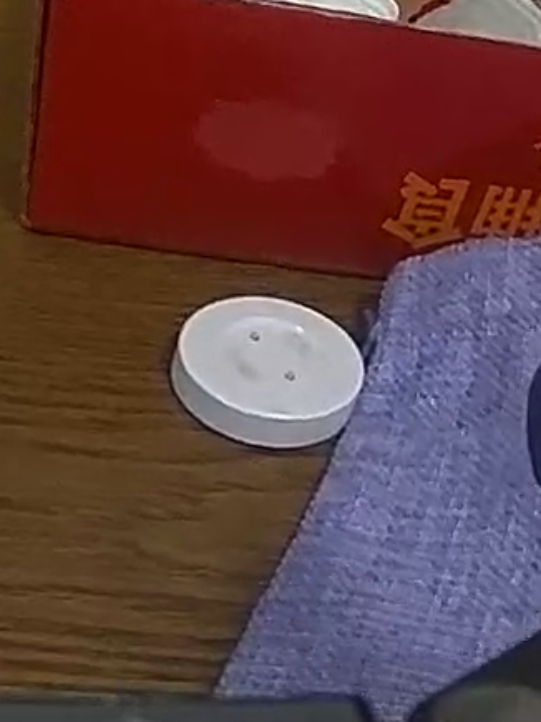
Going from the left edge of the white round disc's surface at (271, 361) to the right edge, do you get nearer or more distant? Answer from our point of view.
more distant
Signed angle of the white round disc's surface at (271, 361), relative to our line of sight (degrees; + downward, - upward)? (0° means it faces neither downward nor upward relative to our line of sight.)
-48
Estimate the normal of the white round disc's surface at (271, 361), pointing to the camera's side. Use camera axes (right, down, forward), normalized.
(0.21, -0.73, -0.65)
